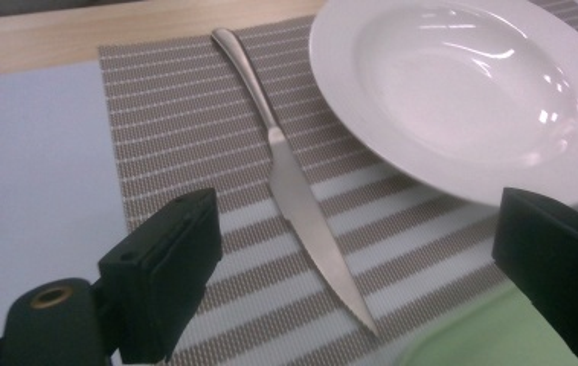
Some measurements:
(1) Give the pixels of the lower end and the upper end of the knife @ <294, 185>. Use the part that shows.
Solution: <362, 342> and <225, 25>
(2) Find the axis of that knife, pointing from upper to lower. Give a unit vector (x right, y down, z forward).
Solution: x=0.35, y=0.82, z=-0.45
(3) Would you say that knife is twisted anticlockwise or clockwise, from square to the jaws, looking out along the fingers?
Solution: anticlockwise
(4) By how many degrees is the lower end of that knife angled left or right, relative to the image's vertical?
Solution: right by 23°
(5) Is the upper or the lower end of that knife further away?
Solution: upper
